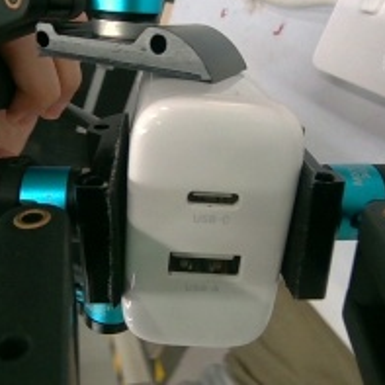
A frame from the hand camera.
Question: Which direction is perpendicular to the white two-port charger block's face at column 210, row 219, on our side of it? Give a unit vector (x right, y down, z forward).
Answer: (0.08, 0.37, -0.93)

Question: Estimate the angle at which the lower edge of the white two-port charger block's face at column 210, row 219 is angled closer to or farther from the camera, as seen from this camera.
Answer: 25 deg farther.

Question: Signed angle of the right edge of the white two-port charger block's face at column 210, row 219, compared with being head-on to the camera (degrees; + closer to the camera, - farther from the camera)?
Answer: -8

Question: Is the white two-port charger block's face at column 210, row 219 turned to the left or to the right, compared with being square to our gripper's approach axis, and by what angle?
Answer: 1 deg left.

